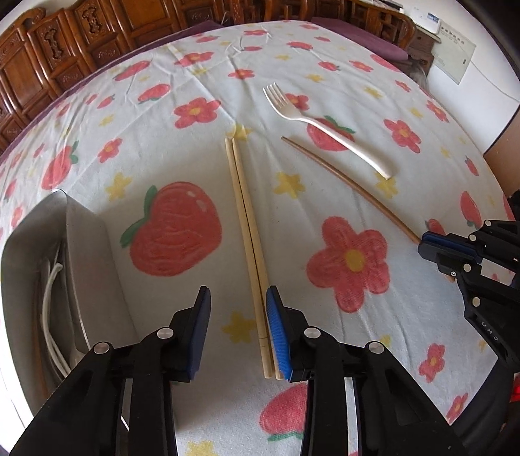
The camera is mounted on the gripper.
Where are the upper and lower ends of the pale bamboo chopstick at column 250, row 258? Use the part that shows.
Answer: column 227, row 137 and column 270, row 378
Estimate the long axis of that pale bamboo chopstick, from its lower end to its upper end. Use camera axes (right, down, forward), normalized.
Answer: [-0.19, -0.91, 0.37]
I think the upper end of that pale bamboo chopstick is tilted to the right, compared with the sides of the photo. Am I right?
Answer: No
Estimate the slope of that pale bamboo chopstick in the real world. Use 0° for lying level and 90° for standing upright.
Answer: 0 deg
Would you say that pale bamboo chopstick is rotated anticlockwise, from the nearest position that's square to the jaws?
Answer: Yes
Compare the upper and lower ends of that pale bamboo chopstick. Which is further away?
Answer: Upper
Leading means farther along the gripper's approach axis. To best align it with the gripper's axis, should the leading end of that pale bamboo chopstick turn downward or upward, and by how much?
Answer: Turn it 54 deg down
